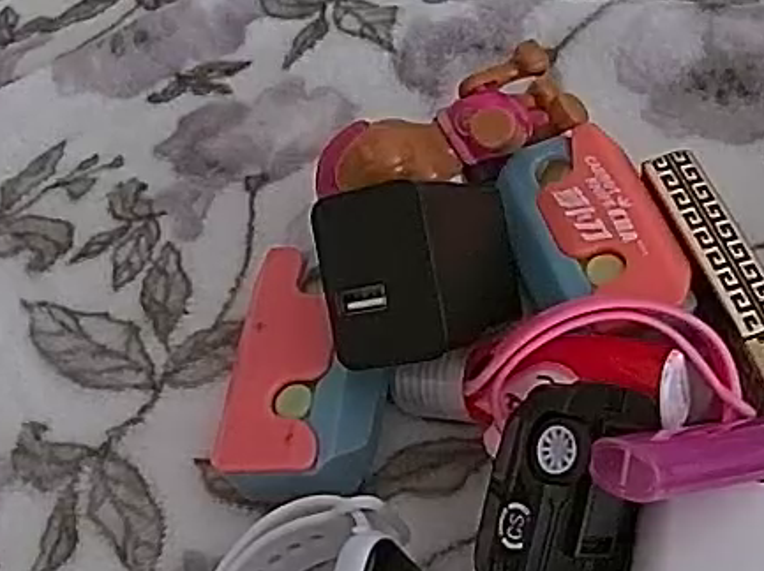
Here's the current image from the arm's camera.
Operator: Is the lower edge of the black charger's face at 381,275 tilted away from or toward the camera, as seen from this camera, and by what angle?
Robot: away from the camera by 6 deg
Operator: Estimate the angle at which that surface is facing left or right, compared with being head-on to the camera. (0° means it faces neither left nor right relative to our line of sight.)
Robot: left by 29 deg
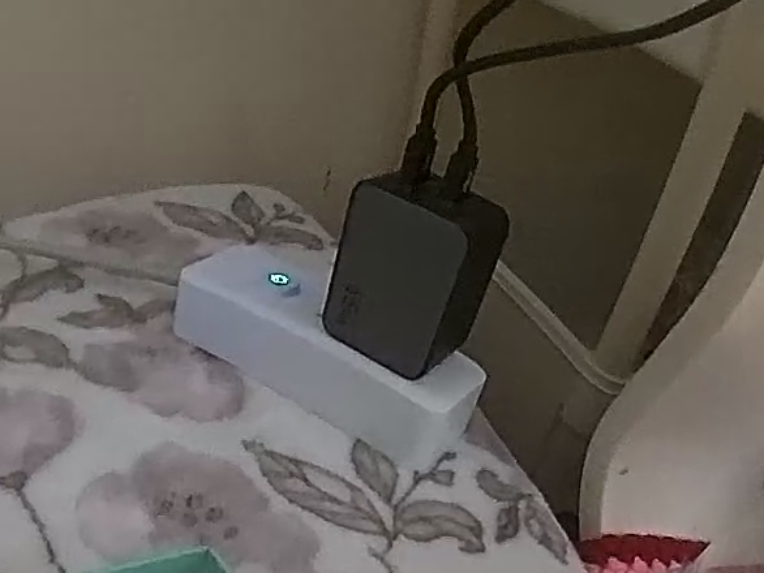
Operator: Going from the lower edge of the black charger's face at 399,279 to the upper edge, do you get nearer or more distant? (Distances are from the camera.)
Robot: nearer
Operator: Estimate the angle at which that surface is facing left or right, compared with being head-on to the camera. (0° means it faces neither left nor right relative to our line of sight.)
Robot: left by 26 deg
